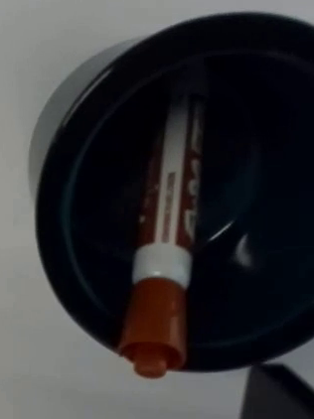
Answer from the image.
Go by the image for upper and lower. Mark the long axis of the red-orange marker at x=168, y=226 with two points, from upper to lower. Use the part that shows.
x=191, y=66 and x=146, y=377
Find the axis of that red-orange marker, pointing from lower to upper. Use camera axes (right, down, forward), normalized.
(0.10, -0.82, 0.56)
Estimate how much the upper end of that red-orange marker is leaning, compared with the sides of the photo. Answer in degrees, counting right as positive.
8
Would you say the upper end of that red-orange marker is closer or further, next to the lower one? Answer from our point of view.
Further
